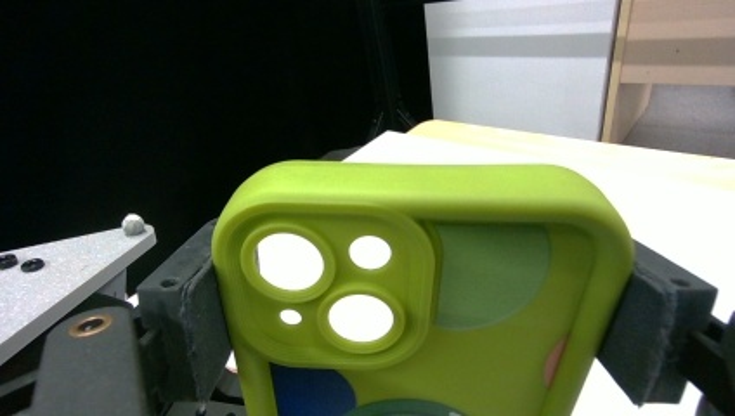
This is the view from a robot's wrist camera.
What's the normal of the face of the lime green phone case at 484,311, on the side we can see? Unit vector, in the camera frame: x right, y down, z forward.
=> [-0.04, 0.39, -0.92]
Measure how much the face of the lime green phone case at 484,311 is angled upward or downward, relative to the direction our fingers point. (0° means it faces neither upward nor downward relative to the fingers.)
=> 6° downward
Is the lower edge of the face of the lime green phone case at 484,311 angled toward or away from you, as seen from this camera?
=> Away from me
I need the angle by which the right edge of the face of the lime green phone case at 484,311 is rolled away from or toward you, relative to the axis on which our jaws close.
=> 3° toward me
